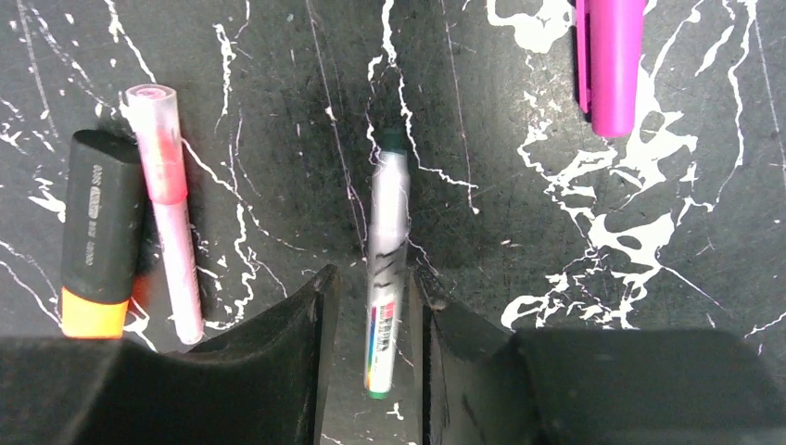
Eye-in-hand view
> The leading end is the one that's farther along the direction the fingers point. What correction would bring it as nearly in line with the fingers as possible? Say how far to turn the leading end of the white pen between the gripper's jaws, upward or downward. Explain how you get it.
Ends: upper (396,130); lower (377,398)
Axis, lower to upper (right, down, forward): x=0.07, y=-0.87, z=-0.49
Fingers: x=-0.01, y=-0.76, z=0.65
Result: Turn it downward by 70 deg.
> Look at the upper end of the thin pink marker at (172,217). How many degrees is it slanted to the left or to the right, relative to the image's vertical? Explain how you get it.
Ends: upper (151,84); lower (193,343)
Result: To the left by 9 deg.
